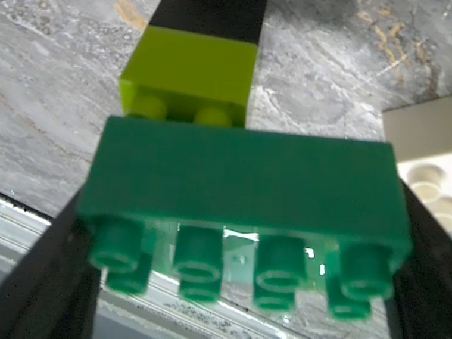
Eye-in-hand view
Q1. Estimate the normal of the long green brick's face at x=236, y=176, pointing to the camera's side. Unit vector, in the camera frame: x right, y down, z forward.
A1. [-0.02, -0.37, -0.93]

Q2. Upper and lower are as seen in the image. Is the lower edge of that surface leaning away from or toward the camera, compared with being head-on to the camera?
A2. Toward the camera

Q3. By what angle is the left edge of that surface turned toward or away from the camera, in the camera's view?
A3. 0°

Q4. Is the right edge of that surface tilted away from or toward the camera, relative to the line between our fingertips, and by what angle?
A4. Away from the camera by 1°

